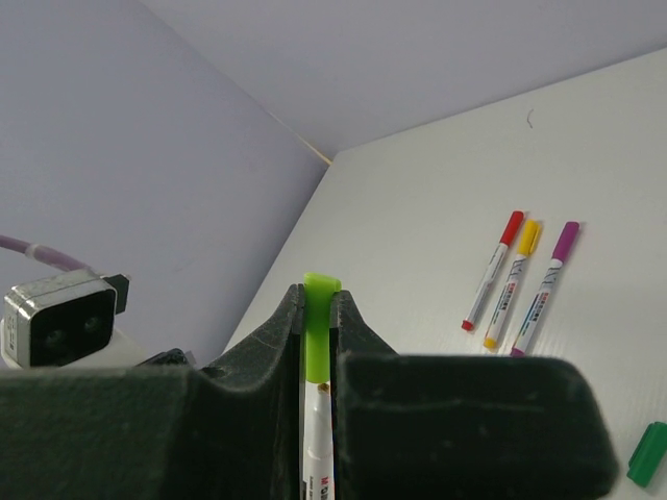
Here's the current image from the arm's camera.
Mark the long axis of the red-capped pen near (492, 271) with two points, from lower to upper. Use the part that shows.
(466, 330) and (519, 210)
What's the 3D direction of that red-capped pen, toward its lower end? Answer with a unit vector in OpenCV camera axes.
[-0.47, 0.85, -0.22]
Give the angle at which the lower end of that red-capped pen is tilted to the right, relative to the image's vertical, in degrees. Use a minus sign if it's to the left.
-24
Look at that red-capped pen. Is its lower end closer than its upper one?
Yes.
